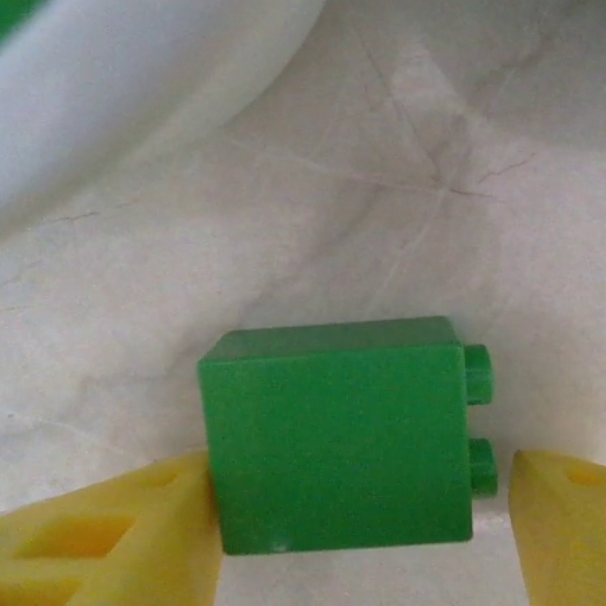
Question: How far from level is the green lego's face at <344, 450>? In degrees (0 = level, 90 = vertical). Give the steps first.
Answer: Normal (right, down, forward): [-0.13, 0.16, -0.98]
Up: [-0.13, 0.23, -0.97]
Result: 4 deg

